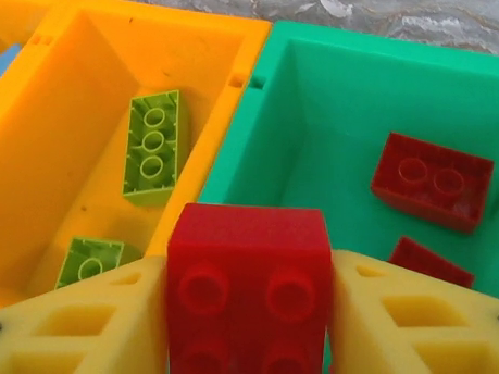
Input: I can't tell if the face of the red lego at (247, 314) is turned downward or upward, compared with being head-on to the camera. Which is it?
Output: Down
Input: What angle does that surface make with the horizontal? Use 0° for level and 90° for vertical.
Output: 45 degrees
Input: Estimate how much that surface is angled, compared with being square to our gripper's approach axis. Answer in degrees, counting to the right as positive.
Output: -1
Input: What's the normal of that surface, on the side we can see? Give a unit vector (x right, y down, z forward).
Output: [-0.01, 0.38, -0.93]
